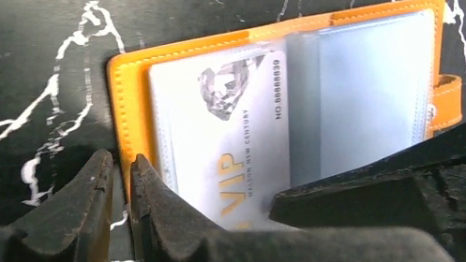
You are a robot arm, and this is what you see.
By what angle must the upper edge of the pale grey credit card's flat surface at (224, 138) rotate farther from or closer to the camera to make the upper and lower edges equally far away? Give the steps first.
Normal (right, down, forward): (0.54, 0.24, -0.81)
Result: Turn it farther from the camera by 17°.

